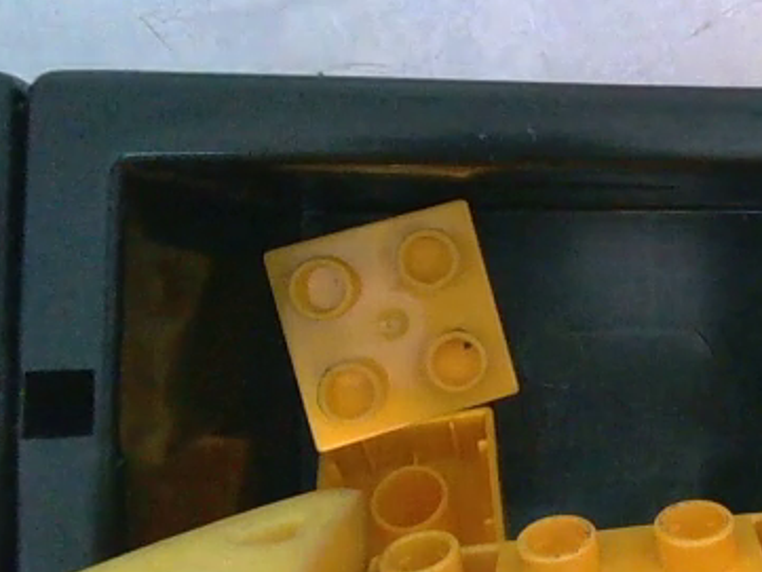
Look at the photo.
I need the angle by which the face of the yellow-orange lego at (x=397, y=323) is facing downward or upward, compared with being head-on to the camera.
4 degrees downward
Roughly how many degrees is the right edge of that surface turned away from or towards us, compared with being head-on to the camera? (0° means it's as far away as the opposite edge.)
6 degrees towards us
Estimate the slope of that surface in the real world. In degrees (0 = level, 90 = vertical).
1 degree
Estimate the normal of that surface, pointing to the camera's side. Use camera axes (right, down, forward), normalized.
(-0.12, 0.03, -0.99)
